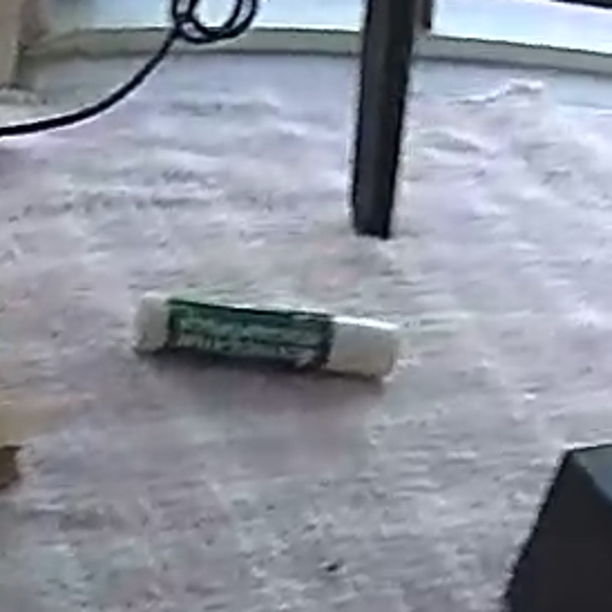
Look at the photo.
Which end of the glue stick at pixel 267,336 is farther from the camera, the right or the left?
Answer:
The right end
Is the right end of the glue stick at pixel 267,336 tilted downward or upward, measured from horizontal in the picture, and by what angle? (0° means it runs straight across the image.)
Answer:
8° downward
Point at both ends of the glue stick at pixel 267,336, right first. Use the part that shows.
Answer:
399,356 and 134,320
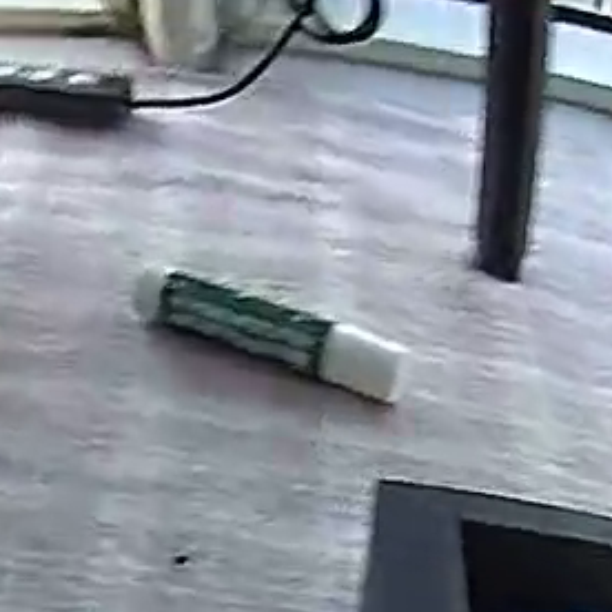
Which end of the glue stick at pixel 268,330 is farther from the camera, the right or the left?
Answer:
The left end
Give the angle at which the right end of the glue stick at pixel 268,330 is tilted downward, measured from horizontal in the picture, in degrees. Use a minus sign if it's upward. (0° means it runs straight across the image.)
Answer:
19
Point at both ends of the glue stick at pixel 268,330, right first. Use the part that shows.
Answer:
400,379 and 134,287
